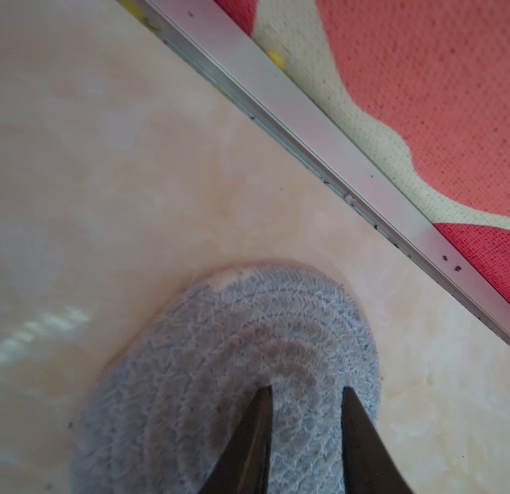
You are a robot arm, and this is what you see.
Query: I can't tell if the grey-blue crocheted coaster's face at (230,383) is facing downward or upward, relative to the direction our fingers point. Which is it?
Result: Up.
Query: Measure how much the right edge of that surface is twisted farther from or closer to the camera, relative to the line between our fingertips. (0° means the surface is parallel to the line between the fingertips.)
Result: Farther by 28°.
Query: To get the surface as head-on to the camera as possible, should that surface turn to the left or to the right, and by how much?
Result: Turn it left by 15°.
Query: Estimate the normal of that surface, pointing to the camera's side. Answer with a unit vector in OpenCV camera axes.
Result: (0.30, -0.05, -0.95)
